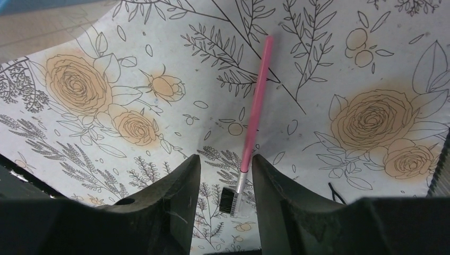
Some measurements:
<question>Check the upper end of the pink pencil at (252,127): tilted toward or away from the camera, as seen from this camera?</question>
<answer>Toward the camera</answer>
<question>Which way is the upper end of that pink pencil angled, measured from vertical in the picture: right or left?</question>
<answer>Right</answer>
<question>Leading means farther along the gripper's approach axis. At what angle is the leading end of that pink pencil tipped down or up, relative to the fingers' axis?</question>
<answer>Up by 75 degrees</answer>
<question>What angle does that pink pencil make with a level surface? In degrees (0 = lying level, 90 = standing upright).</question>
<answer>0 degrees</answer>
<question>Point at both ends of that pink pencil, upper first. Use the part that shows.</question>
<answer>(270,36) and (234,216)</answer>
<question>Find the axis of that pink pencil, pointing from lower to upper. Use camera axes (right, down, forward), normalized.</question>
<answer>x=0.10, y=-0.82, z=-0.56</answer>
